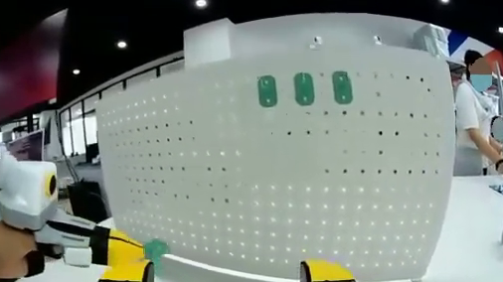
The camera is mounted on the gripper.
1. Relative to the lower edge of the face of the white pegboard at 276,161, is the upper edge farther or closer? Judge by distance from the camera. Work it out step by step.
Normal (right, down, forward): x=-0.30, y=0.09, z=-0.95
Result: closer
